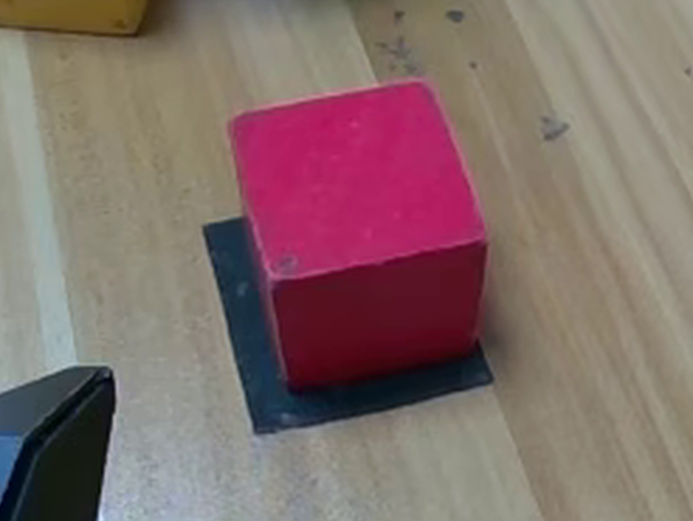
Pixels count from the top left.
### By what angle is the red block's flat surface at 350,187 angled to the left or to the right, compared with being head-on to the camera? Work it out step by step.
Normal (right, down, forward): [-0.03, -0.58, -0.82]
Result: 2 deg to the left

